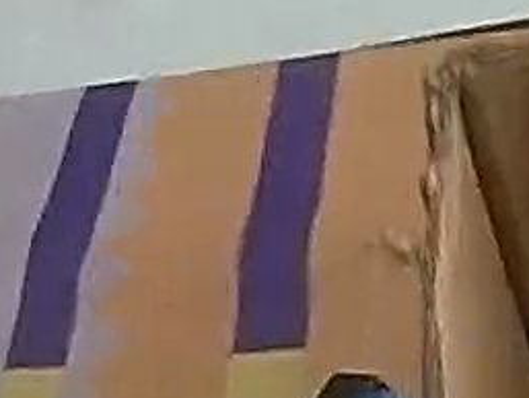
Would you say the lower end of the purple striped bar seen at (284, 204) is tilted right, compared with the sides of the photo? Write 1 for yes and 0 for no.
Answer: 0
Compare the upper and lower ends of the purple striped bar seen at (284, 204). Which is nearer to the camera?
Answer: lower
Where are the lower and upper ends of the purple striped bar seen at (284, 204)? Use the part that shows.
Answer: (261, 355) and (312, 54)
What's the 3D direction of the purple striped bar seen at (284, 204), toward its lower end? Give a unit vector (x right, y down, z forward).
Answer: (-0.15, 0.74, -0.65)
